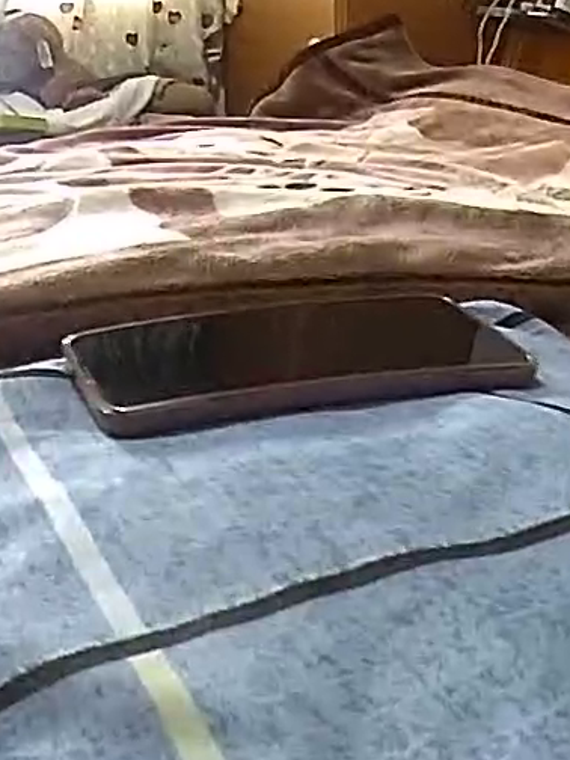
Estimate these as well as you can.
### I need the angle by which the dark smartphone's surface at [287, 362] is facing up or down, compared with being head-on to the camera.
up by 66°

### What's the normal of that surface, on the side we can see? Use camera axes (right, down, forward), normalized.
[0.05, -0.90, -0.43]

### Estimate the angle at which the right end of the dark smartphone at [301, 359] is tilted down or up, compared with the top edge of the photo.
up by 7°

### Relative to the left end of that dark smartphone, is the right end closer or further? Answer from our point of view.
further

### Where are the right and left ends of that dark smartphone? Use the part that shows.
[534, 341] and [71, 398]

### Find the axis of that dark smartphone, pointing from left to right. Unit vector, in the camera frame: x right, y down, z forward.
[0.92, -0.13, 0.38]

